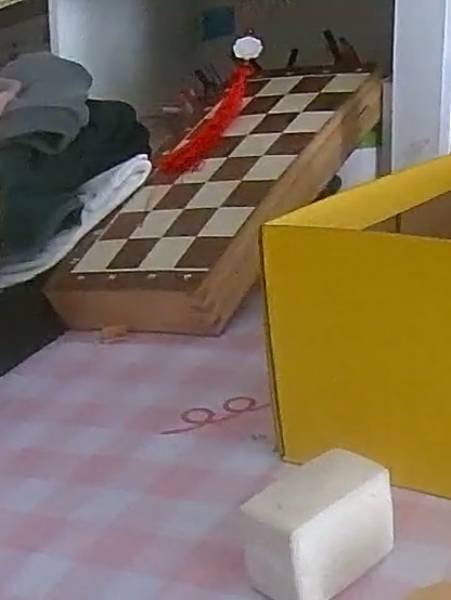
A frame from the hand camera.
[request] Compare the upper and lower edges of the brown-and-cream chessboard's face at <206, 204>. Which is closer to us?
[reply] Lower
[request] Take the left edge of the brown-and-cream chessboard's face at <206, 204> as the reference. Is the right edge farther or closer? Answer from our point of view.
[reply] Closer
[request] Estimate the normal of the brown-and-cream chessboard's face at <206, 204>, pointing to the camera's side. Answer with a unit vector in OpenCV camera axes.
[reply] [-0.36, -0.70, -0.62]
